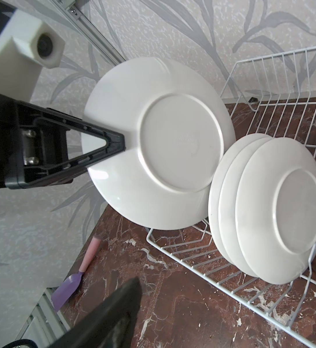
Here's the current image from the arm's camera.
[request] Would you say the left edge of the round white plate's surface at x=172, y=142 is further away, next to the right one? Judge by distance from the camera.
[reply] No.
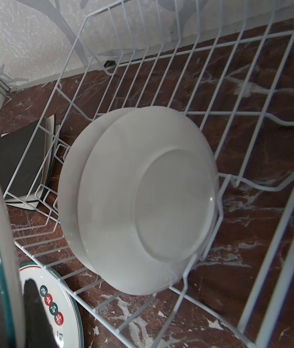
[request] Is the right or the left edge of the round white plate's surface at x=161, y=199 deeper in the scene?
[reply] Right.
